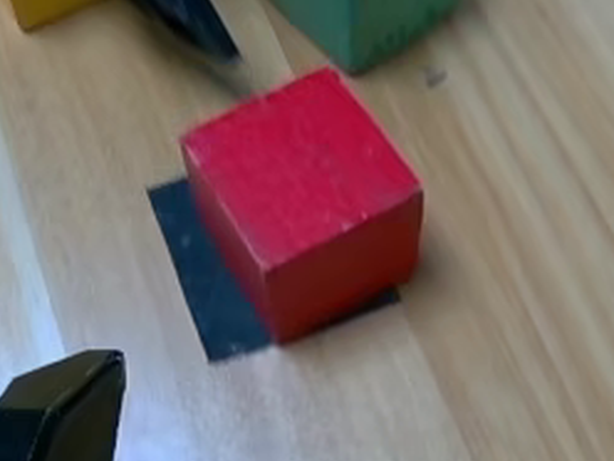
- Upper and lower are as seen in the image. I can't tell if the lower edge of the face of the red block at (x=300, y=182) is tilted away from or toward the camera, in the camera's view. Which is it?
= toward the camera
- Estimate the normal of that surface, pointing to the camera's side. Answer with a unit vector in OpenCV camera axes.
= (-0.03, -0.50, -0.87)
